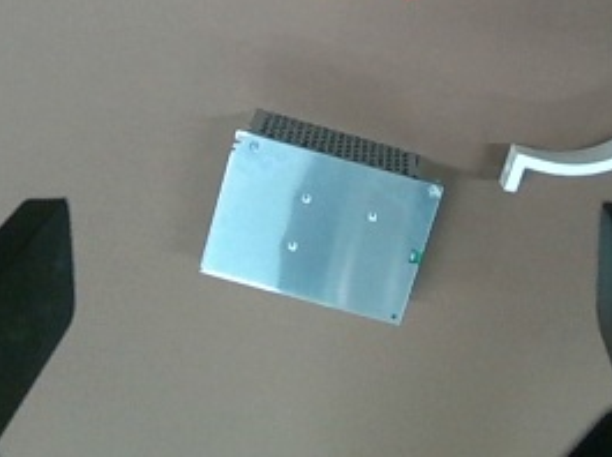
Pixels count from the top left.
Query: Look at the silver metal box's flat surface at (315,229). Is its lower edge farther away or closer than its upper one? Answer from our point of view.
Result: Farther away.
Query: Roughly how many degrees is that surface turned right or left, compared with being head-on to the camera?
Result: 6° left.
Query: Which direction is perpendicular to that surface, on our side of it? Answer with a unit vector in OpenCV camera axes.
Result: [-0.10, 0.47, -0.88]
